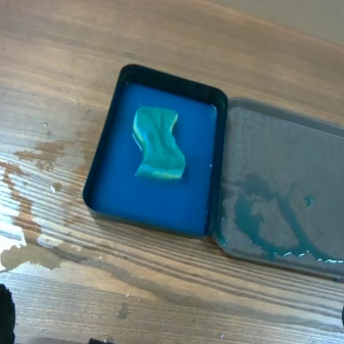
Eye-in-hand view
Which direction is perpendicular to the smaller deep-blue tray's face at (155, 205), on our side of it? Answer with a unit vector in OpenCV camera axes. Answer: [0.22, -0.45, -0.86]
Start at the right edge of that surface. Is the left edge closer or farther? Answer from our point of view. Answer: Closer
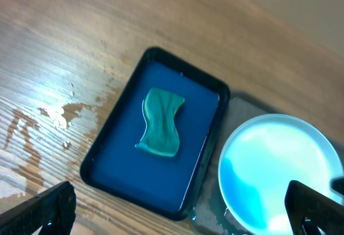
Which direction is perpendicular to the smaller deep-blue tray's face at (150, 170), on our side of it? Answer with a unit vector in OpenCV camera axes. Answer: [0.24, -0.26, -0.93]
